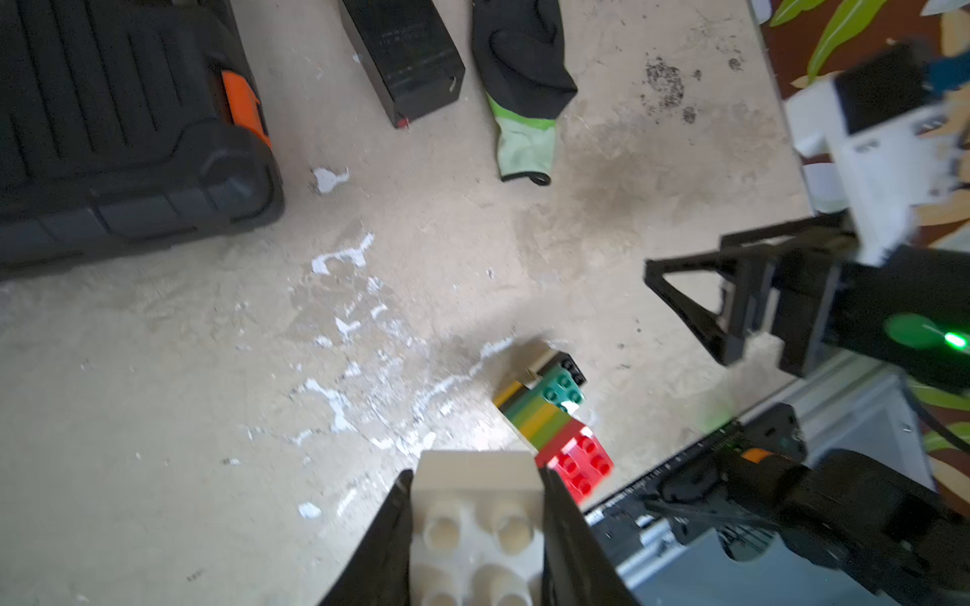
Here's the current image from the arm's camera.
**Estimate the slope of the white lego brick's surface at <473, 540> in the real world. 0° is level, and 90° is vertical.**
12 degrees.

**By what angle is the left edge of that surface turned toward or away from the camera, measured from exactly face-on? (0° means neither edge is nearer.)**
1 degree toward the camera.

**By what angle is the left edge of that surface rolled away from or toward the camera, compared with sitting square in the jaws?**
2 degrees toward the camera.

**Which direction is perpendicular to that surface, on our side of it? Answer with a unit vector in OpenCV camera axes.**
[0.04, -0.10, -0.99]

